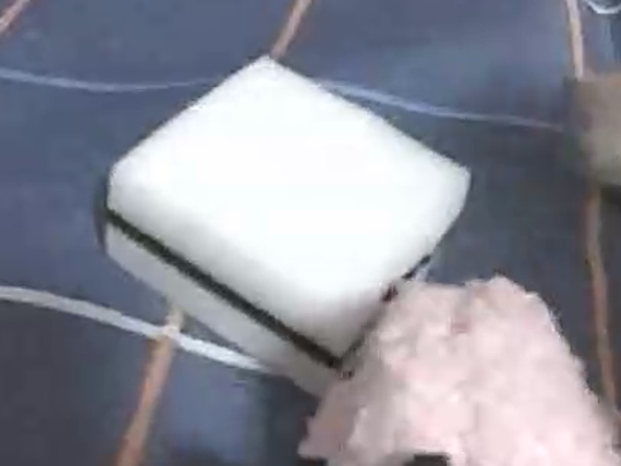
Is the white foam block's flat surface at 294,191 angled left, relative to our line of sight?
no
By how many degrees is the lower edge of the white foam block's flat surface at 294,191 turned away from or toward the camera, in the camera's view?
toward by 40 deg
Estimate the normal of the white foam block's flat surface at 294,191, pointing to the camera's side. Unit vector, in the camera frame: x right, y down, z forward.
(0.18, -0.60, -0.78)
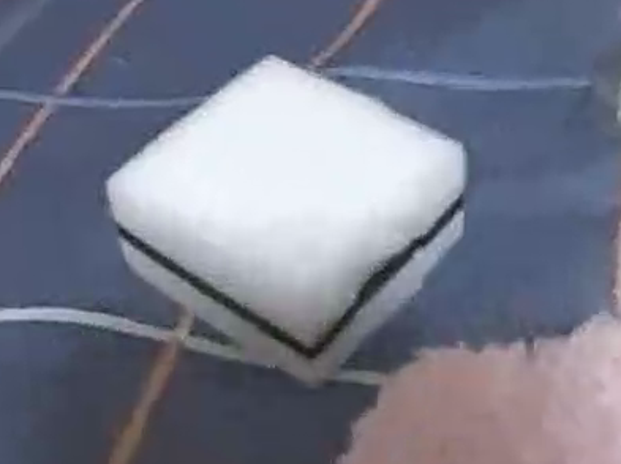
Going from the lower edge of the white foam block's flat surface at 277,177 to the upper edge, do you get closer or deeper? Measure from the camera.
deeper
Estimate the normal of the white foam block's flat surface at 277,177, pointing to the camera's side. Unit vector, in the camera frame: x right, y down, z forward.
(-0.12, -0.61, -0.79)
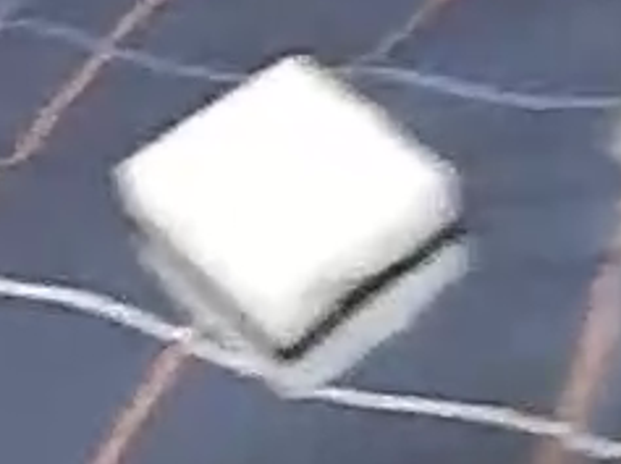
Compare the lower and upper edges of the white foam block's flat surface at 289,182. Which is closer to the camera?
lower
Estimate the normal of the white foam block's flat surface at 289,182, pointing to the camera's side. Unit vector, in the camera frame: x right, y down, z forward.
(-0.22, -0.62, -0.75)
